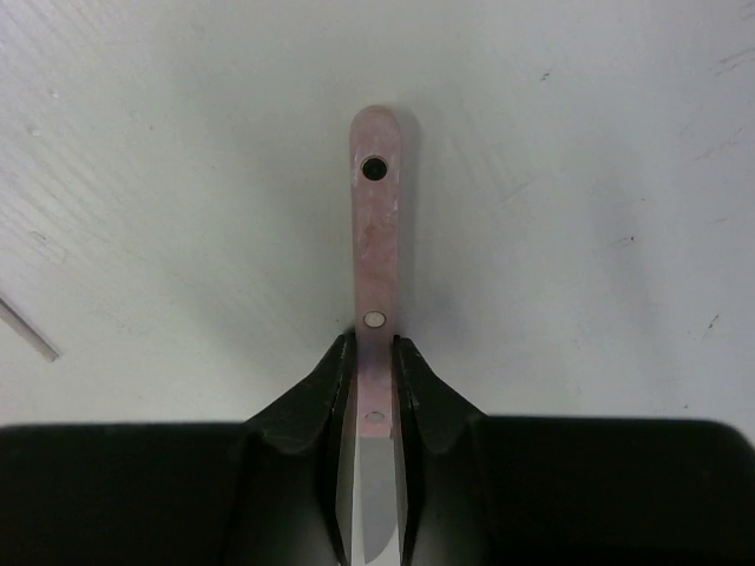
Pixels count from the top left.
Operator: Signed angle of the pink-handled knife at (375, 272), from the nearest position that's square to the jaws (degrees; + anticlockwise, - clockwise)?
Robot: -1
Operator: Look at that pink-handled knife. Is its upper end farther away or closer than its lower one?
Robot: Closer
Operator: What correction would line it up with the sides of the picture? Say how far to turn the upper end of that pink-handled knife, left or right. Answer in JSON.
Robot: {"turn": "left", "degrees": 1}
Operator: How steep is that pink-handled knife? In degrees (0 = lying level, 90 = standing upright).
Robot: 2°
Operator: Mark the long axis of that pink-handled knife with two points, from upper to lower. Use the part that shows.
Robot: (376, 106) and (373, 436)
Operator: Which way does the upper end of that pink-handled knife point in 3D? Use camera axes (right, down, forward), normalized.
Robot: (0.01, -0.81, -0.59)
